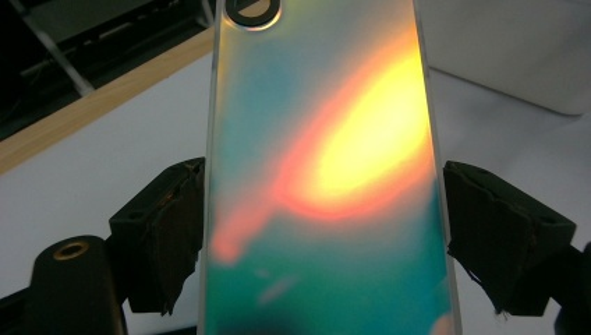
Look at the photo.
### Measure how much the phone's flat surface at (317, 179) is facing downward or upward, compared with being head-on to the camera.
8° up

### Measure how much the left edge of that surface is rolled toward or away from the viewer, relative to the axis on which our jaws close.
2° away

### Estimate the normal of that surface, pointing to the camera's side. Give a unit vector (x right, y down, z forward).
x=-0.04, y=-0.18, z=-0.98

